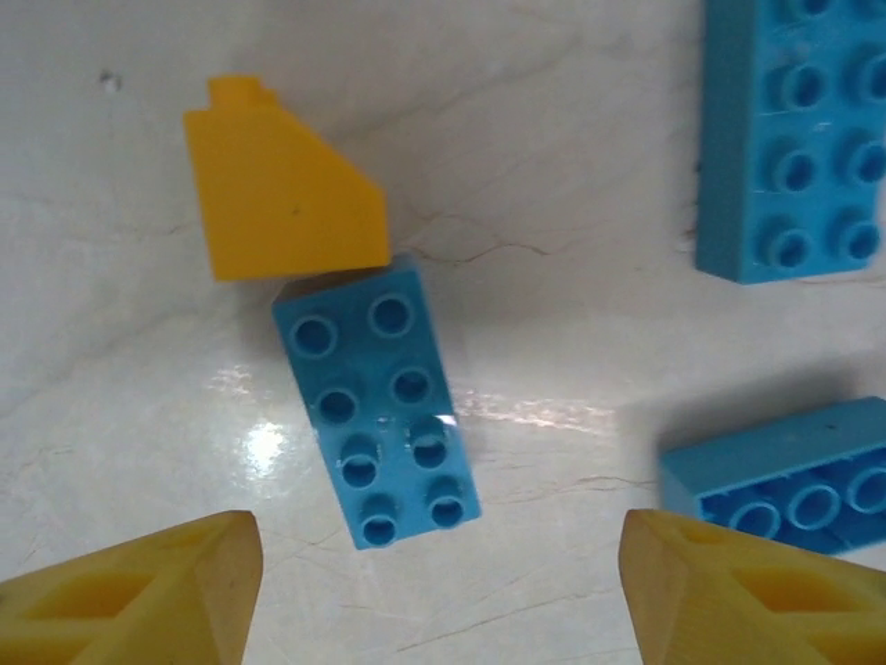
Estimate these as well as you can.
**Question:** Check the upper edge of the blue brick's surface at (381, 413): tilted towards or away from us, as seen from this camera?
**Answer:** towards

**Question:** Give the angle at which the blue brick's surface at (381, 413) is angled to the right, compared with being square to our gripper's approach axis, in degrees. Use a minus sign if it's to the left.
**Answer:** 8

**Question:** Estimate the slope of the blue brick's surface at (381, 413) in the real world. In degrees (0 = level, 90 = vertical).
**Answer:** 3°

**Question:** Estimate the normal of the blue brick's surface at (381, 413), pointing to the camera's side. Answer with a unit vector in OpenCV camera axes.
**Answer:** (0.15, 0.32, -0.94)

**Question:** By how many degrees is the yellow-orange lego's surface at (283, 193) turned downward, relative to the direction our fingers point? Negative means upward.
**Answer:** -8

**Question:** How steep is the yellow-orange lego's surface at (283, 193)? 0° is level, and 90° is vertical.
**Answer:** 1°

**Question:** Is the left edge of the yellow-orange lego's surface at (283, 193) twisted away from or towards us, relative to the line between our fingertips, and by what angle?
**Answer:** towards by 5°

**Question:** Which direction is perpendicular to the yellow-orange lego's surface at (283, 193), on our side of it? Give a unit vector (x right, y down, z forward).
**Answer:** (0.10, 0.31, -0.95)

